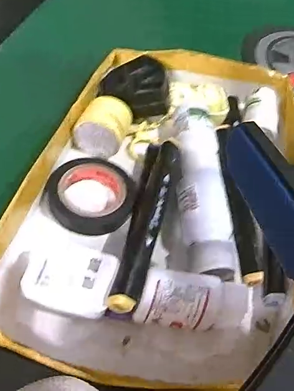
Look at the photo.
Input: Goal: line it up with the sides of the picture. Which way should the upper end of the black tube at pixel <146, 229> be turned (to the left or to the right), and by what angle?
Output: Turn it 18° to the left.
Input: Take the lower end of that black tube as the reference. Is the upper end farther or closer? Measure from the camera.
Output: Farther.
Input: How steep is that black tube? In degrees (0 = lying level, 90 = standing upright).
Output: 2°.
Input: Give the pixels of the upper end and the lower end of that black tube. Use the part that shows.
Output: <171, 142> and <115, 313>
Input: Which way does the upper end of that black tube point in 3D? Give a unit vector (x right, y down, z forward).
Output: x=0.22, y=-0.75, z=0.63
